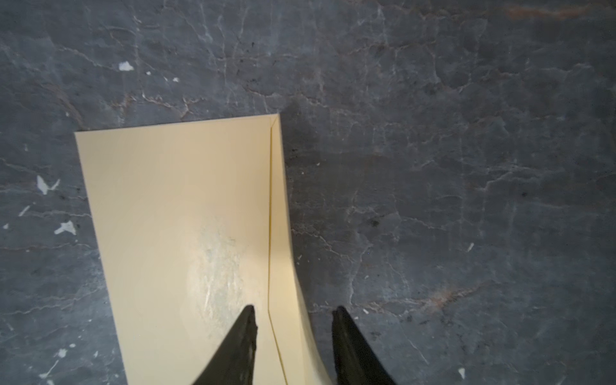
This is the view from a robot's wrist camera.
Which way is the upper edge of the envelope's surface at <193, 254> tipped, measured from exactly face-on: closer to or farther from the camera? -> Closer to the camera.
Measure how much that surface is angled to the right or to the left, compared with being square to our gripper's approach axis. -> 4° to the right.
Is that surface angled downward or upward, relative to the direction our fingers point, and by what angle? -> 20° upward.
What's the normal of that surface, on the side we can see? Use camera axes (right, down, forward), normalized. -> x=0.13, y=0.12, z=-0.98
